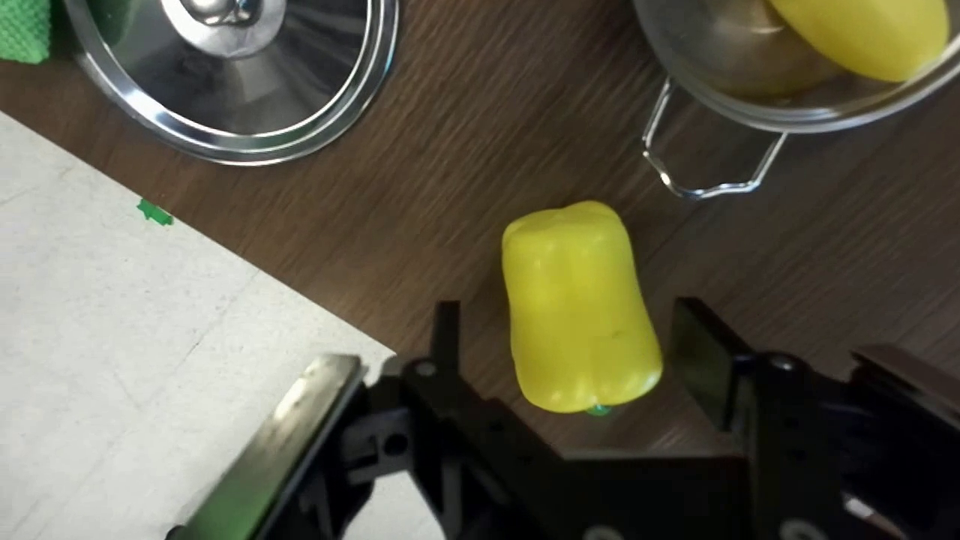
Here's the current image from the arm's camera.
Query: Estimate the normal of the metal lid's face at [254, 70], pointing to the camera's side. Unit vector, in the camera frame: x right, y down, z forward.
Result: x=0.00, y=0.41, z=-0.91
